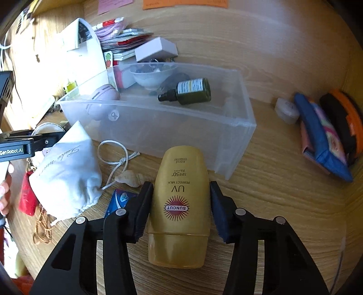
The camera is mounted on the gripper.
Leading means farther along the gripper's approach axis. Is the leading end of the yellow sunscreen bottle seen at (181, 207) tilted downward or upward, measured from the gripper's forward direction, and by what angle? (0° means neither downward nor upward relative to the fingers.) Up by 39°.
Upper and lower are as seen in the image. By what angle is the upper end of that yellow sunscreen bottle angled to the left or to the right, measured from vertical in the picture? Right by 5°.
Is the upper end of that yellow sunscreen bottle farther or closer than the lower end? Farther.
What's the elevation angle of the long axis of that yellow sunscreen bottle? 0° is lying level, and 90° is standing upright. 5°.
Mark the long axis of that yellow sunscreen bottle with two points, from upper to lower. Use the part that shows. (185, 145) and (176, 267)
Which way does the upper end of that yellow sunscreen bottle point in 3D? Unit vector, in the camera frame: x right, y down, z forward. (0.07, -0.79, 0.61)
